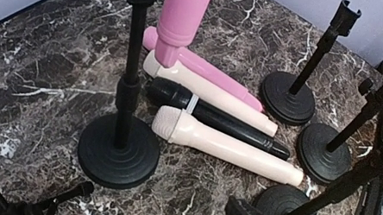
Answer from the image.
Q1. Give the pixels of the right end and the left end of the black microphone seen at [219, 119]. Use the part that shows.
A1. [289, 156] and [149, 82]

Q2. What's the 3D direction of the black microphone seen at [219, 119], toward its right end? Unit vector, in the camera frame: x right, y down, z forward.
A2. (0.89, 0.46, 0.04)

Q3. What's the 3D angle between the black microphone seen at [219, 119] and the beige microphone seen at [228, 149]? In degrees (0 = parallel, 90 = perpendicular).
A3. 6°

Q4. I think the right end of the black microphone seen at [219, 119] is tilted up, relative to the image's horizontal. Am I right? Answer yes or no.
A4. No

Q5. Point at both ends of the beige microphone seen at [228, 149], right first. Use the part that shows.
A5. [301, 181] and [155, 116]

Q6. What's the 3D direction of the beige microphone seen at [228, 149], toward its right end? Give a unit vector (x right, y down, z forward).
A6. (0.90, 0.41, 0.13)

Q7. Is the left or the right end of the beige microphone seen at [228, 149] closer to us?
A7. The left end

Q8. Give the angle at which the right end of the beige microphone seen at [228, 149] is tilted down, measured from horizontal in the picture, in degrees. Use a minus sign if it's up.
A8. 24

